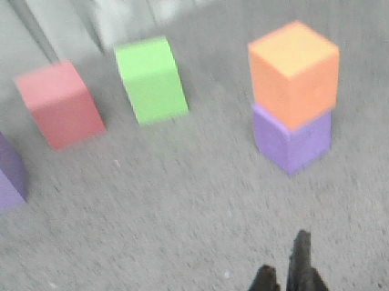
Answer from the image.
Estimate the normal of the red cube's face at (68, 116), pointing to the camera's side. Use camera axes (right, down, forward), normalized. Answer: x=0.41, y=0.58, z=-0.70
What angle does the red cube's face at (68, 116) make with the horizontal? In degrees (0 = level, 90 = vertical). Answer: 89°
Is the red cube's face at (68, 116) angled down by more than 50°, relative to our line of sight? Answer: no
